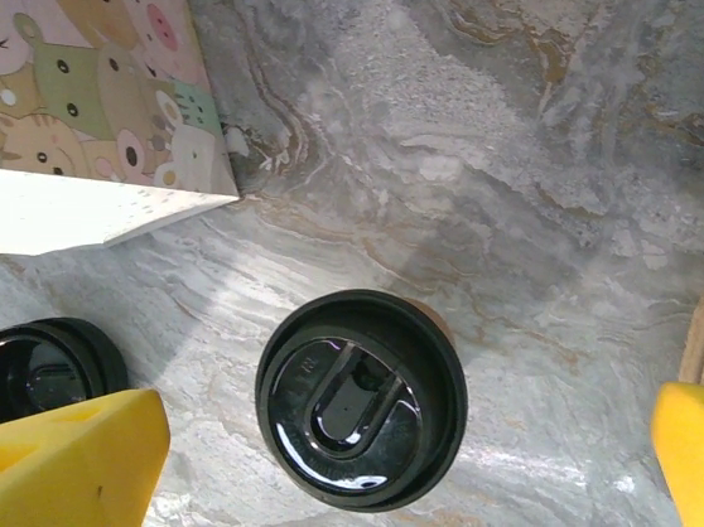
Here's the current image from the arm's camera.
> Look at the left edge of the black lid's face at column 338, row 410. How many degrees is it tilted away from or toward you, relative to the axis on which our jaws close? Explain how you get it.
Normal (right, down, forward): (-0.39, 0.07, -0.92)
Line between the fingertips: (0.99, -0.02, -0.11)
Result: 16 deg away from me
